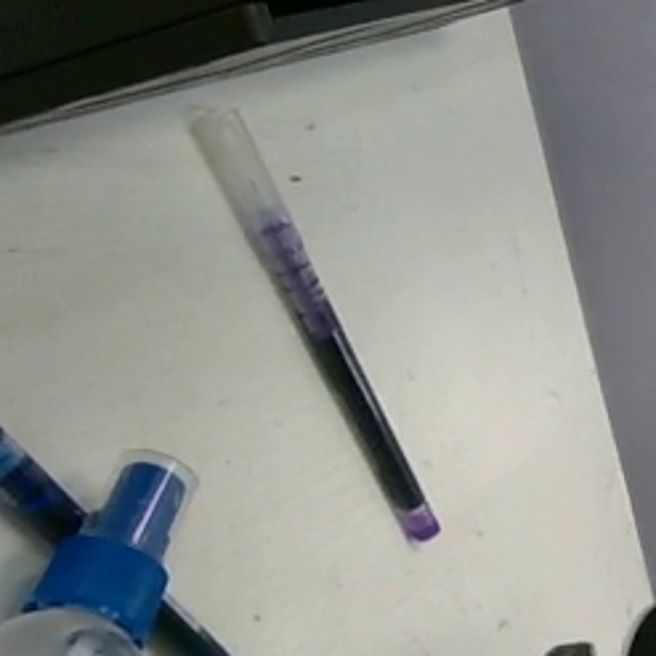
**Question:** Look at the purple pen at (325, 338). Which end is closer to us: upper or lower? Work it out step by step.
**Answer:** Ends: upper (211, 109); lower (426, 540)
Axis, lower to upper (right, down, forward): (-0.40, -0.88, -0.26)
Result: Upper

